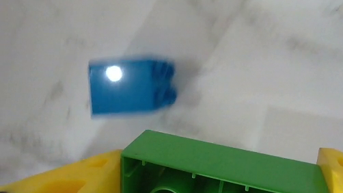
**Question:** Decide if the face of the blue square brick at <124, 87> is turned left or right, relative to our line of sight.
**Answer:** left

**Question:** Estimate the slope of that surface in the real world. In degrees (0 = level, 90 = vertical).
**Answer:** 0 degrees

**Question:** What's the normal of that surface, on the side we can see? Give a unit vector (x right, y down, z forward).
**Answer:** x=-0.32, y=0.09, z=-0.94

